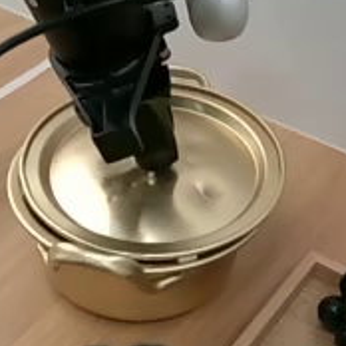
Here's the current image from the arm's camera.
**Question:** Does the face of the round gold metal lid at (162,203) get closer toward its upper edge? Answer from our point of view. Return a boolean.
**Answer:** False

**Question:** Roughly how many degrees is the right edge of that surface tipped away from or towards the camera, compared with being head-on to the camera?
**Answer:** 4° away from the camera

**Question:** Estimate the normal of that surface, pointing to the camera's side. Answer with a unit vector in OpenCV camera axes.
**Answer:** (0.05, -0.78, -0.62)

